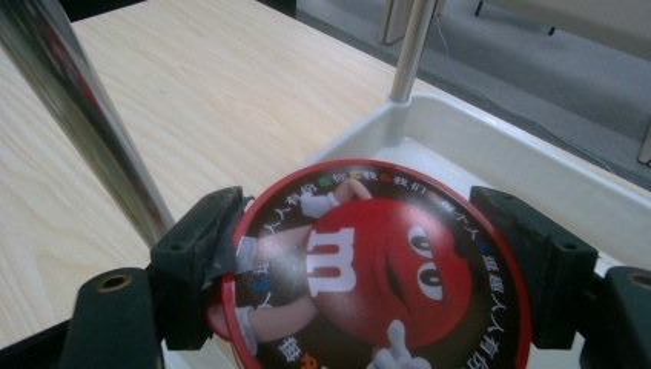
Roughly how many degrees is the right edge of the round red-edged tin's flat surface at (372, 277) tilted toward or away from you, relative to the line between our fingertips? away from me by 4°
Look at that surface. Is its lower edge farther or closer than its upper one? closer
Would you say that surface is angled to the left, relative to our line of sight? no
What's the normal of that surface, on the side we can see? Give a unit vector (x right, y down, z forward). (0.08, -0.62, -0.78)
